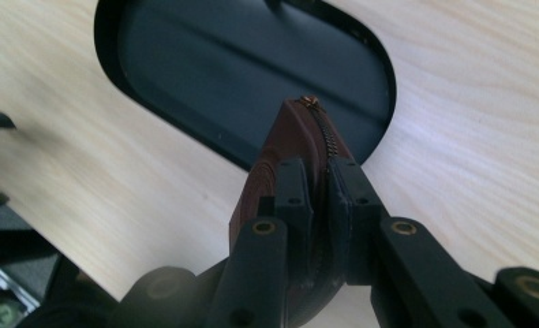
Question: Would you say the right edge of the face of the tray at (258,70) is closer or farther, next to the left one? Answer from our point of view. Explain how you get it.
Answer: Normal (right, down, forward): [-0.29, 0.02, -0.96]
Result: closer

